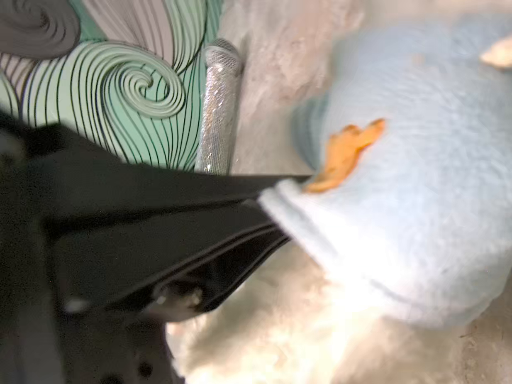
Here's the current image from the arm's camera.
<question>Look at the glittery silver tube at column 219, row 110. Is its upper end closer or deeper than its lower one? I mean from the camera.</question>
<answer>Deeper.</answer>
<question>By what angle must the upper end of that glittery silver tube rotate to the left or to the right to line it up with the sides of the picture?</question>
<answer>Turn it left by 5°.</answer>
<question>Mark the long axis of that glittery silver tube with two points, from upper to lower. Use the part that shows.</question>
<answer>column 225, row 40 and column 213, row 174</answer>
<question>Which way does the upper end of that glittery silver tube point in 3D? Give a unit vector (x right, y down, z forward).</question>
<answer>(0.13, -0.99, 0.10)</answer>
